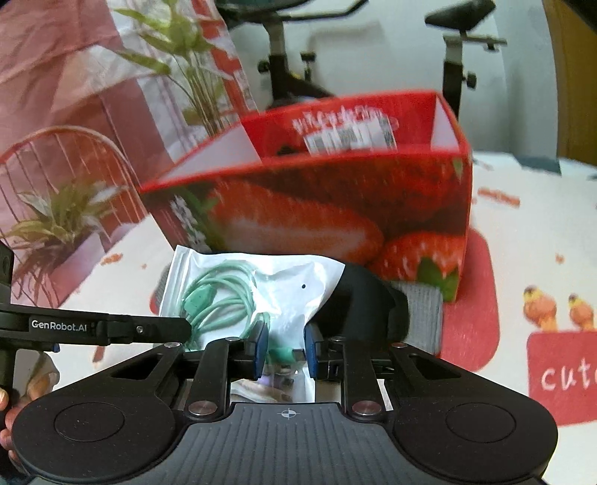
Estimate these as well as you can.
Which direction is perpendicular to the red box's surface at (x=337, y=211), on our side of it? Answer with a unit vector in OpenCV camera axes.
(-0.37, 0.63, -0.69)
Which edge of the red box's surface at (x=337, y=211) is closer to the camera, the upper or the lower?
the upper edge
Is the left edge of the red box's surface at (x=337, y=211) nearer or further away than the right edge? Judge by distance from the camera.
further away
